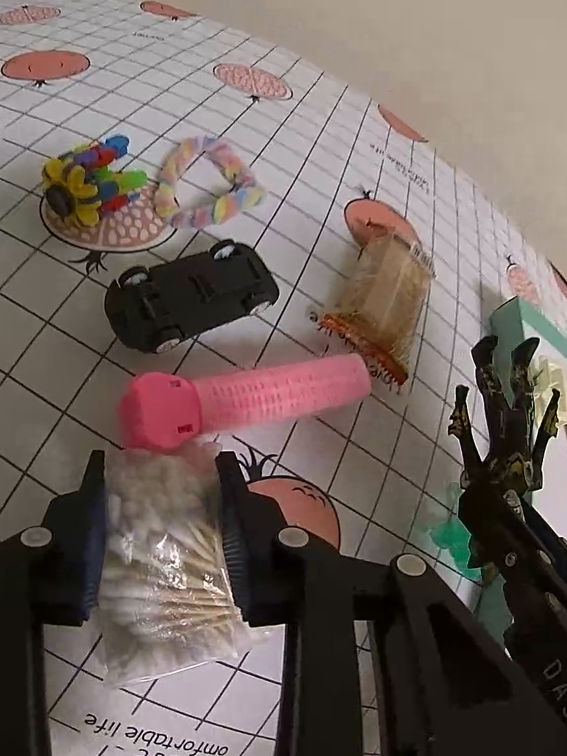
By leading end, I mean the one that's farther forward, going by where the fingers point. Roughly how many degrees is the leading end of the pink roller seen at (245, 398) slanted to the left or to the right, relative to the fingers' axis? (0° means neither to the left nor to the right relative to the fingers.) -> 72° right.
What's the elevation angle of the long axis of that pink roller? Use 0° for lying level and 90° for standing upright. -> 5°.
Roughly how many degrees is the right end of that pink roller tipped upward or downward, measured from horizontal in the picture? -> 11° up.
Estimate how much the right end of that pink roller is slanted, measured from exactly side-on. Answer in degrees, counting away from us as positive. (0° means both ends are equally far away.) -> 32
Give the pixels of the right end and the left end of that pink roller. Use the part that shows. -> (369, 372) and (119, 421)
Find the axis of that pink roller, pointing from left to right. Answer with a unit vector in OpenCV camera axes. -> x=0.81, y=-0.15, z=0.57
